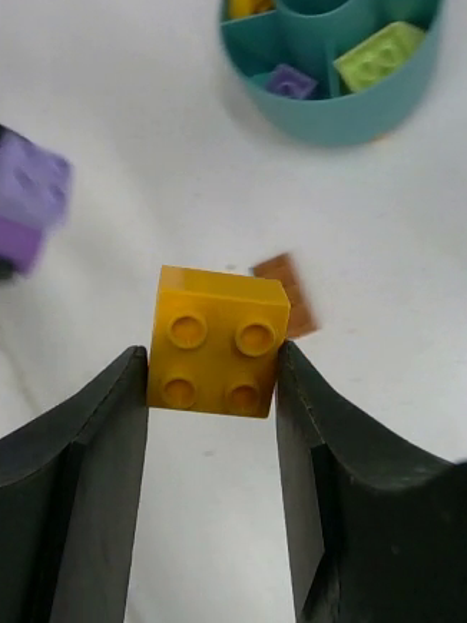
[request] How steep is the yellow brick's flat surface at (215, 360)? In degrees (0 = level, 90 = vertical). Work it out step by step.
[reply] Normal (right, down, forward): (0.07, 0.36, -0.93)
Up: (-0.30, -0.14, -0.94)
Result: 36°.
